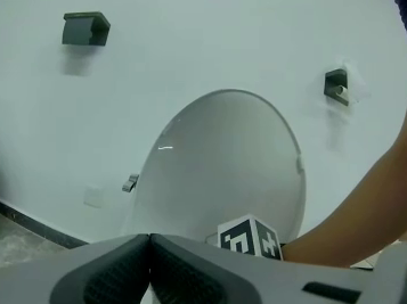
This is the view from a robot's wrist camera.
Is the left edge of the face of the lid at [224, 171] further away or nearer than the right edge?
nearer

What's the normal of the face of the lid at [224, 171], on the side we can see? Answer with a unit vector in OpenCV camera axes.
[0.23, -0.06, -0.97]

